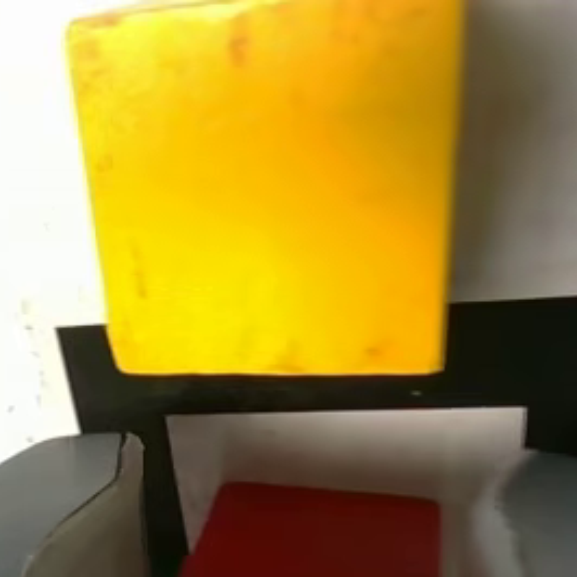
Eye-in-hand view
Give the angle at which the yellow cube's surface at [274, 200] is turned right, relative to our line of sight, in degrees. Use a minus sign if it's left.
-8

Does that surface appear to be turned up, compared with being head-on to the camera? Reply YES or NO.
NO

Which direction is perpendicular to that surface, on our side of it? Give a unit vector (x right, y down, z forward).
(-0.12, 0.30, -0.94)

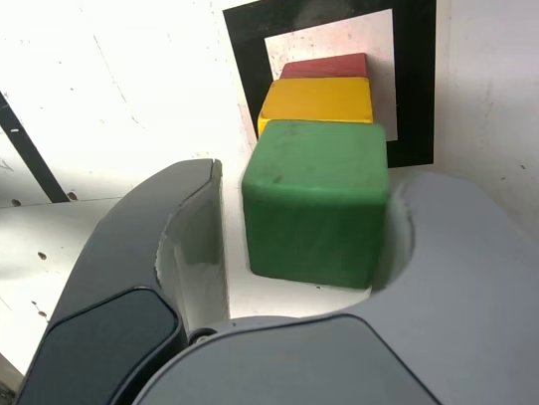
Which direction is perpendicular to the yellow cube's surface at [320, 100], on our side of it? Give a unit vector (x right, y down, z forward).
(-0.07, -0.78, -0.62)

